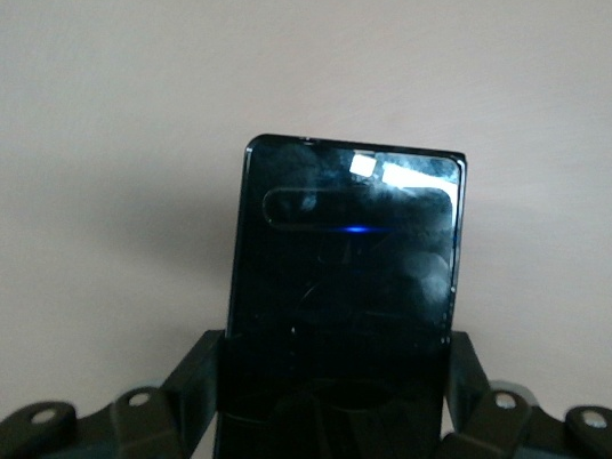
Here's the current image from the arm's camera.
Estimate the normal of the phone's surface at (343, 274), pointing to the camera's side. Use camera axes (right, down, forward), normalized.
[-0.11, 0.08, -0.99]

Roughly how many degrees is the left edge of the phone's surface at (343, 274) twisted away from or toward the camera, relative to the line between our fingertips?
1 degree toward

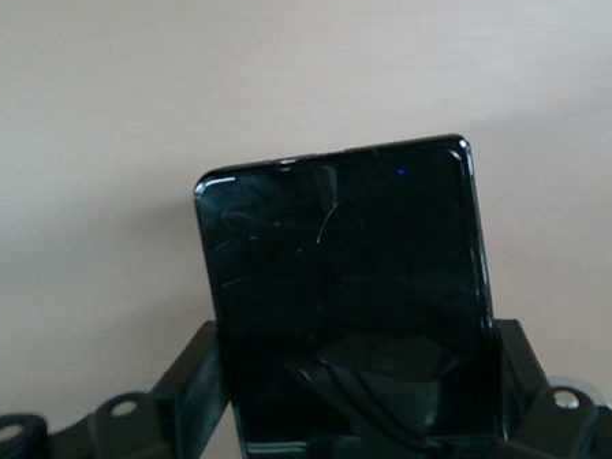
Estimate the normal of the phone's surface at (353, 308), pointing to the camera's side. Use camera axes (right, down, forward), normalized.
[-0.21, 0.25, -0.94]

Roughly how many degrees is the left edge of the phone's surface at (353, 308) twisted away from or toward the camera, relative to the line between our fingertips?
3 degrees away

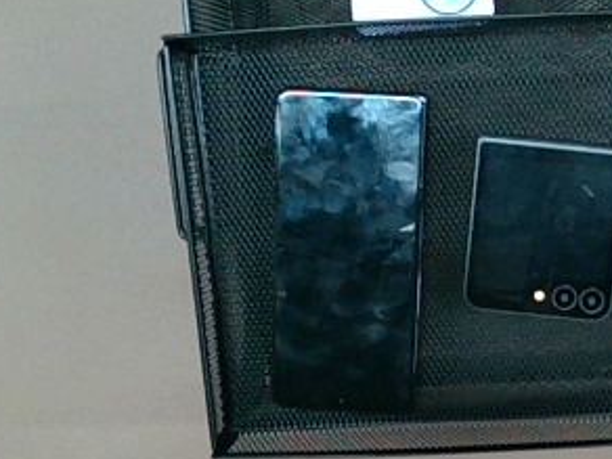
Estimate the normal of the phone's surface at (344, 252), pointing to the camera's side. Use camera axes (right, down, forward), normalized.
[-0.25, 0.13, -0.96]

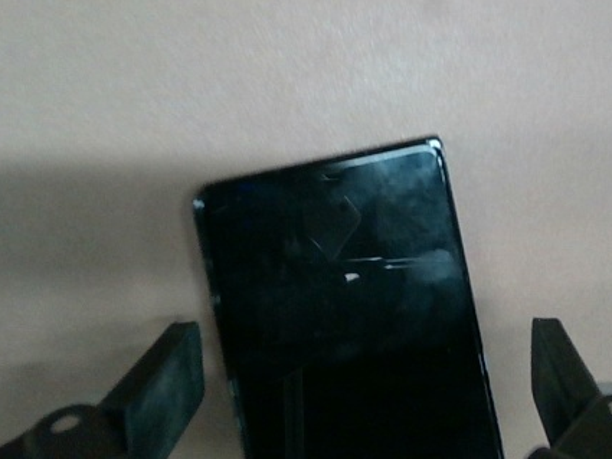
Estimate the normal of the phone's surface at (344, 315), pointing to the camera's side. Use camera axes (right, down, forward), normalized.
[0.08, 0.15, -0.99]

